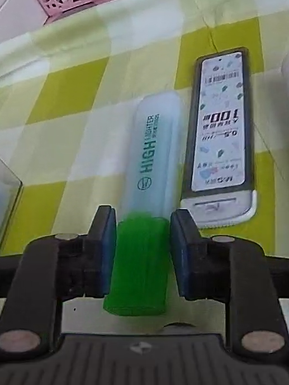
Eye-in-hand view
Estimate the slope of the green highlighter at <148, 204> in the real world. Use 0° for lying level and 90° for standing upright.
0 degrees.
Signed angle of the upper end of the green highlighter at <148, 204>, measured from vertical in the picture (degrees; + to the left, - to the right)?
-6
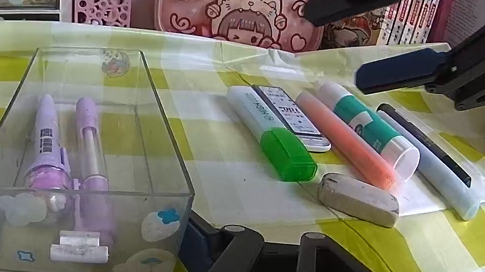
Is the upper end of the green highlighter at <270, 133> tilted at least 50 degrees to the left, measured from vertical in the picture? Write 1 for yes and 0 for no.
0
